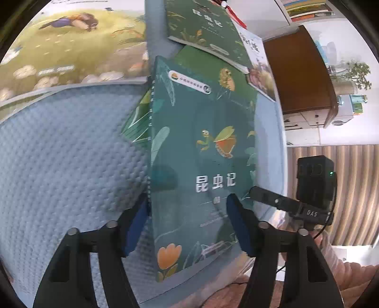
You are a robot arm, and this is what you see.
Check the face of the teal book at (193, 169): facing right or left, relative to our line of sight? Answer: Right
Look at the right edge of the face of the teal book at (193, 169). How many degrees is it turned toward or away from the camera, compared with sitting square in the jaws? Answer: 38 deg away
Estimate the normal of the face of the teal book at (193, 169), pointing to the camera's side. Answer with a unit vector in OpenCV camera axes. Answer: x=0.64, y=-0.02, z=-0.77
